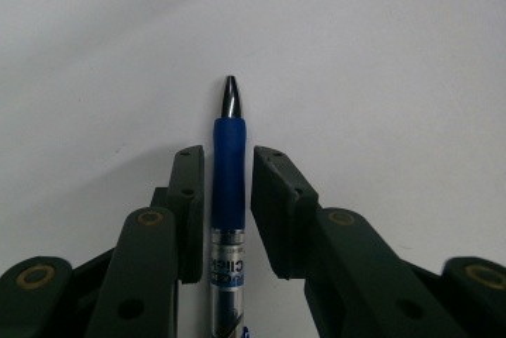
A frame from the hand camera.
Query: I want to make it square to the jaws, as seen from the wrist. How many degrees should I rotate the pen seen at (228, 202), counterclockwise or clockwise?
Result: Turn it counterclockwise by 2 deg.
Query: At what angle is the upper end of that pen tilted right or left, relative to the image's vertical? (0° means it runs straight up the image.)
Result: Right by 1 deg.
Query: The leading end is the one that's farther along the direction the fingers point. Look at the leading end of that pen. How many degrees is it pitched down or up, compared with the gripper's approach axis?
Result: Up by 69 deg.
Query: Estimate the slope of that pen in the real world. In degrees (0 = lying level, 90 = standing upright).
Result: 1 deg.
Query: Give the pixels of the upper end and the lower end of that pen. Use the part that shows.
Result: (231, 76) and (225, 337)
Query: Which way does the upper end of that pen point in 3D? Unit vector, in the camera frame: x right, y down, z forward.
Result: [0.02, -1.00, 0.06]
